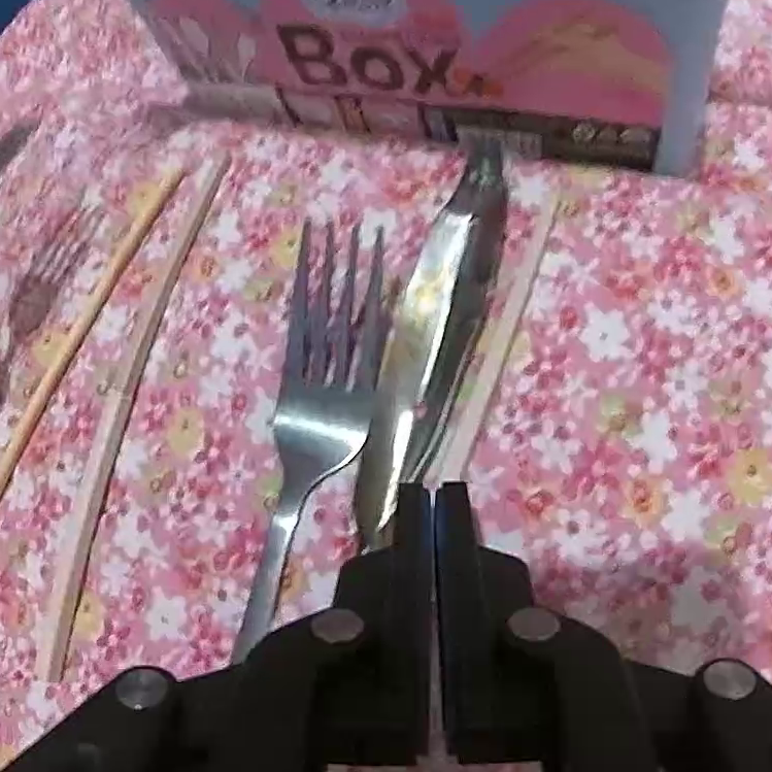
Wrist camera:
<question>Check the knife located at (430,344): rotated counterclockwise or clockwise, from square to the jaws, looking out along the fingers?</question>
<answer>Clockwise.</answer>
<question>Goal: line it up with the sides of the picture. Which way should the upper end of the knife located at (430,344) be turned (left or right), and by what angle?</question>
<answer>Turn it 18° left.</answer>
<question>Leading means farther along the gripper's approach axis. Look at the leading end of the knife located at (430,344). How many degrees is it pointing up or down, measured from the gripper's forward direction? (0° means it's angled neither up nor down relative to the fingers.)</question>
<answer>54° up.</answer>
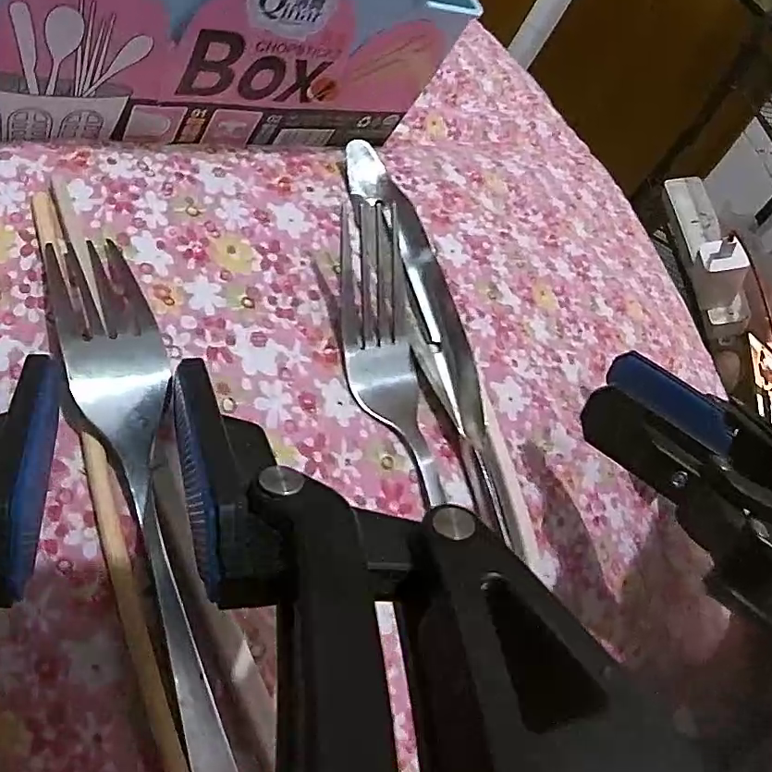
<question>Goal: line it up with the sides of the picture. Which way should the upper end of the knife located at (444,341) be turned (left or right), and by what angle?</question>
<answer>Turn it 17° right.</answer>
